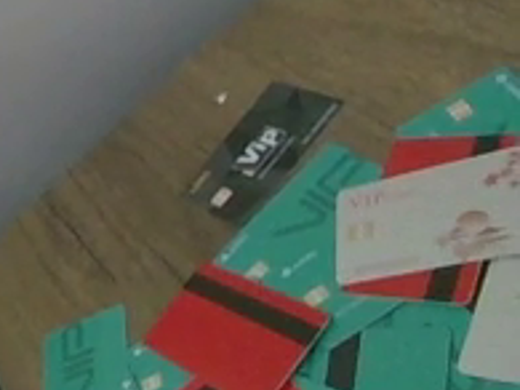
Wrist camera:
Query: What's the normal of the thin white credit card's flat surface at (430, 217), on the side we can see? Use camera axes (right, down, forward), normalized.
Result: [-0.54, -0.57, -0.62]
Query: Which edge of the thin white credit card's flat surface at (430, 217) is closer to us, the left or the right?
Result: right
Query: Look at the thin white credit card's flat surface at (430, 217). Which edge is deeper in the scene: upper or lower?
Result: upper
